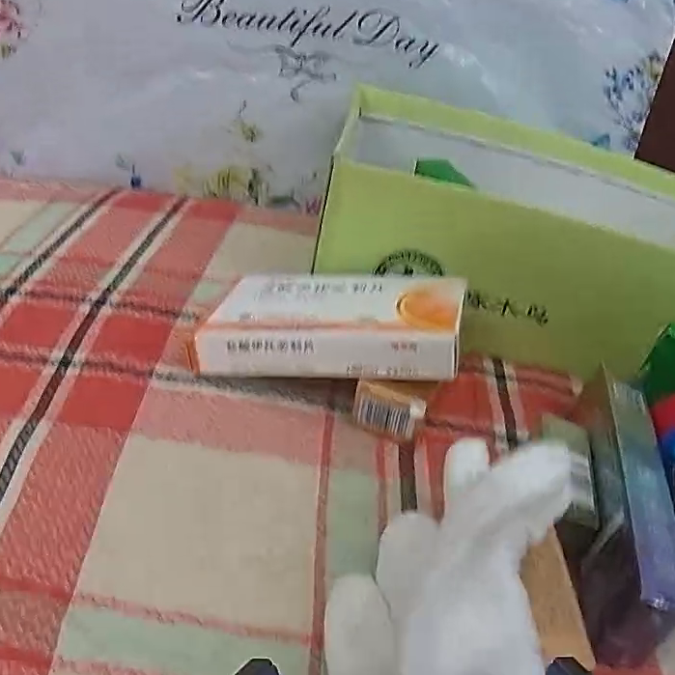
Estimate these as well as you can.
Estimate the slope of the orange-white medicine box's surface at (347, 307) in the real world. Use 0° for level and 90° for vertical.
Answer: 16 degrees
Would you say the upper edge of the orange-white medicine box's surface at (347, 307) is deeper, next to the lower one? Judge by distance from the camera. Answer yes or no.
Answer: yes
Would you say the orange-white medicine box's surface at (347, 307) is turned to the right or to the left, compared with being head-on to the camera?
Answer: left
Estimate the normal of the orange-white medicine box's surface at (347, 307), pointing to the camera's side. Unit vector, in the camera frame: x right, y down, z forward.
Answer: x=-0.08, y=-0.89, z=-0.45
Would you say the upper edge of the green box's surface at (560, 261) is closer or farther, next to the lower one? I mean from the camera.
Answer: closer
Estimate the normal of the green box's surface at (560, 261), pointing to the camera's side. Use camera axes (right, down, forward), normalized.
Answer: x=-0.10, y=0.56, z=-0.82
